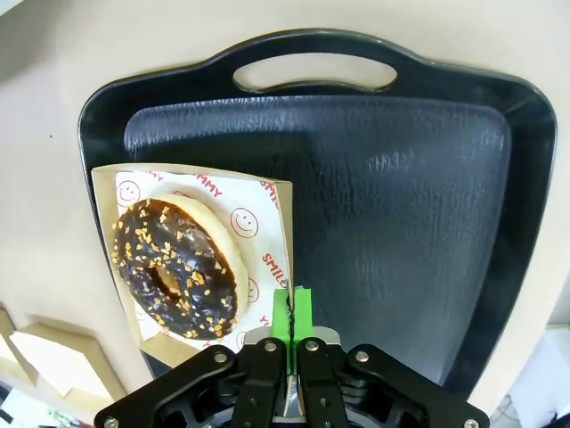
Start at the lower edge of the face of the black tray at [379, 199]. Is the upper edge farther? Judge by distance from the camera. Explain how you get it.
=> Normal (right, down, forward): x=-0.11, y=0.39, z=-0.91
Result: nope
